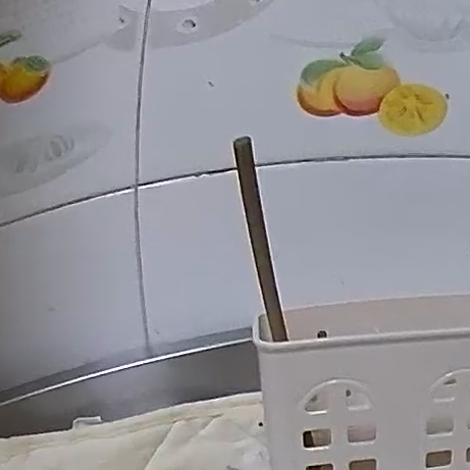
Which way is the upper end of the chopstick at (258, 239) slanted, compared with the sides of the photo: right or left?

Left.

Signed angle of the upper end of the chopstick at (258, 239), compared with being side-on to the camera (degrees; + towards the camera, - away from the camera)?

27

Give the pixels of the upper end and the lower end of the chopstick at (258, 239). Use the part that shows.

(241, 136) and (281, 342)

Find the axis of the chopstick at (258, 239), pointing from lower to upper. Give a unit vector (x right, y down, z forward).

x=-0.24, y=-0.87, z=-0.42

